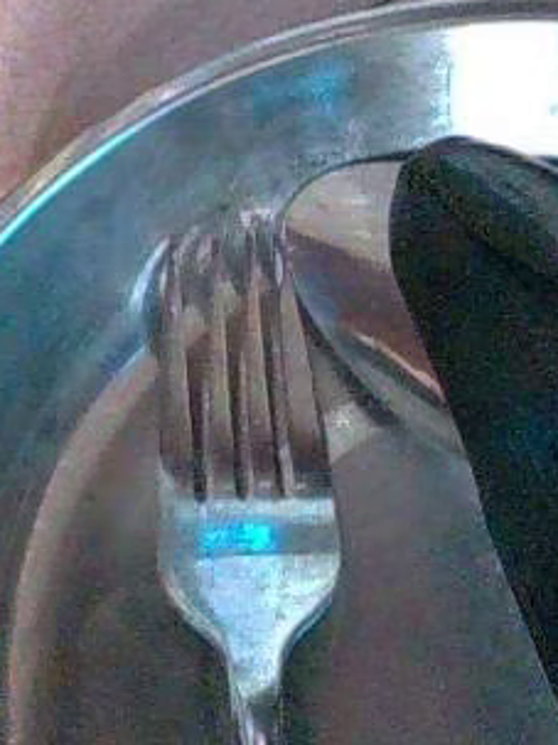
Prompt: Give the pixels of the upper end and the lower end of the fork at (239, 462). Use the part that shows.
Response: (222, 218) and (259, 743)

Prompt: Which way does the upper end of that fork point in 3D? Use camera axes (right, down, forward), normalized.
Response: x=-0.07, y=-0.91, z=0.41

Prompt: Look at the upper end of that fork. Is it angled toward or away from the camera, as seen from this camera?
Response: Away.

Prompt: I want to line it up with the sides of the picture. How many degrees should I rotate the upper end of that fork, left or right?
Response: Turn it 4° right.

